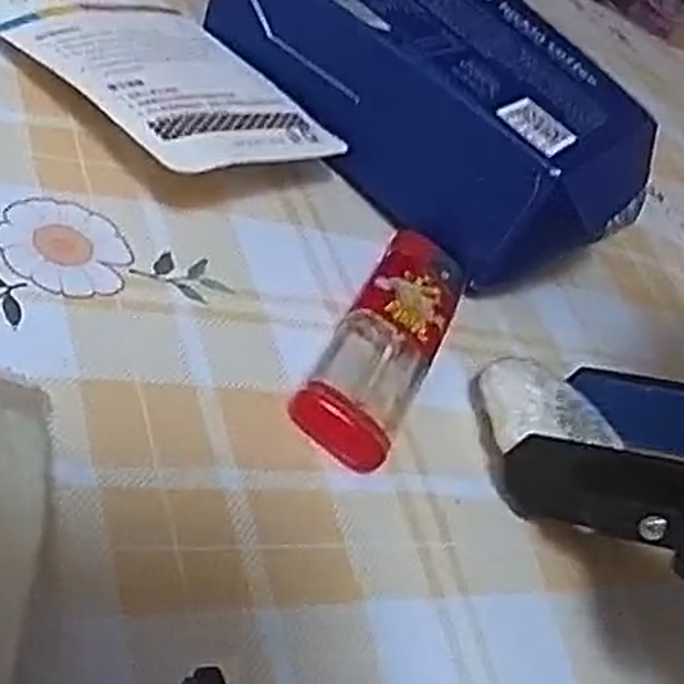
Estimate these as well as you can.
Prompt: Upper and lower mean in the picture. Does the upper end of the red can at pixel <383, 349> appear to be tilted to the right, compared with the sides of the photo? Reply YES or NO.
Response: YES

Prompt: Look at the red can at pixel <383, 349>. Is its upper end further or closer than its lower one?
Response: Further

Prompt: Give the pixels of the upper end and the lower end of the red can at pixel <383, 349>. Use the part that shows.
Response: <439, 245> and <324, 453>

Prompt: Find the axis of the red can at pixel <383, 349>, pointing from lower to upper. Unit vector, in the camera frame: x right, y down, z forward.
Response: [0.34, -0.54, 0.77]

